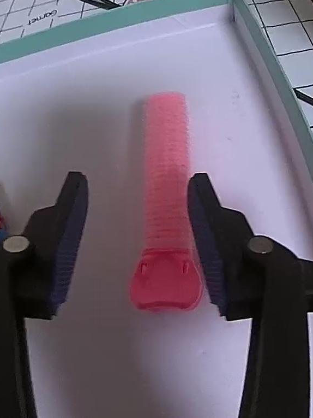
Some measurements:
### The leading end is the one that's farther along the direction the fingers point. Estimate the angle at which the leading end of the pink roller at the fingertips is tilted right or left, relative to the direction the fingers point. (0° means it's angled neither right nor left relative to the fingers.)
right by 3°

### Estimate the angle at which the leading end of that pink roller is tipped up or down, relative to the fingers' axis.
up by 33°

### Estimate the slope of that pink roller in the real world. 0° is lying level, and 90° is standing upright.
3°

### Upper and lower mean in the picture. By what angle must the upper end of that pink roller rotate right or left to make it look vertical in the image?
0°

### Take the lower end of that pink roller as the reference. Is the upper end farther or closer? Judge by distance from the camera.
farther

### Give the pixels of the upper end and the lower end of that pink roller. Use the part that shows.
[166, 93] and [166, 311]

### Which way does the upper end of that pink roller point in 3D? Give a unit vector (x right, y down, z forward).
(0.01, -0.92, 0.38)

